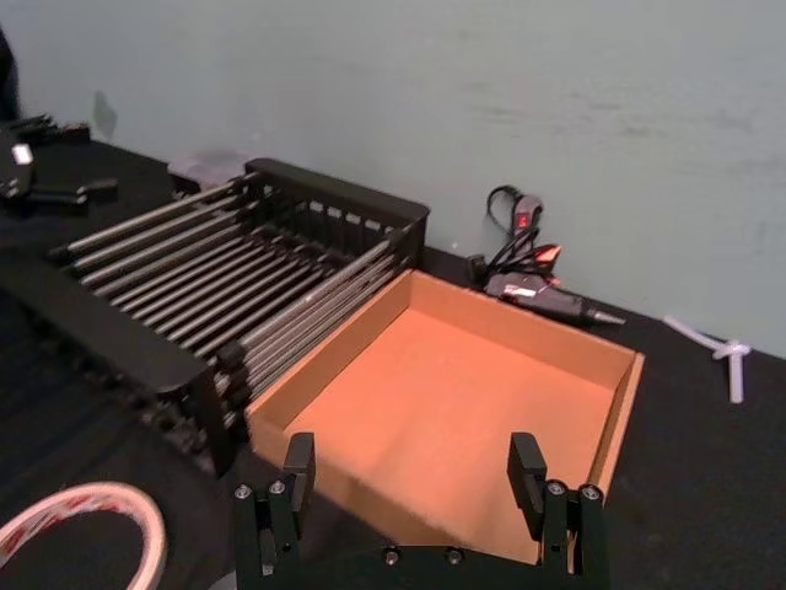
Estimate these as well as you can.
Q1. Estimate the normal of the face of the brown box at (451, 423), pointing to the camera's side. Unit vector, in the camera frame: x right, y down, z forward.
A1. [0.05, -0.82, -0.57]

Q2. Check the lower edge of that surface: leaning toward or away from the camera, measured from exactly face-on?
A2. toward the camera

